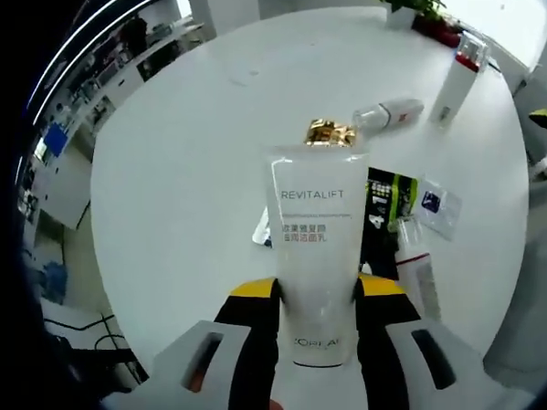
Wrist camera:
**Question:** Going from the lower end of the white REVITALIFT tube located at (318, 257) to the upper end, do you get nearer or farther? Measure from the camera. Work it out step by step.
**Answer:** Ends: upper (318, 145); lower (316, 366)
Axis, lower to upper (right, down, forward): x=-0.05, y=-0.98, z=-0.22
Result: Nearer.

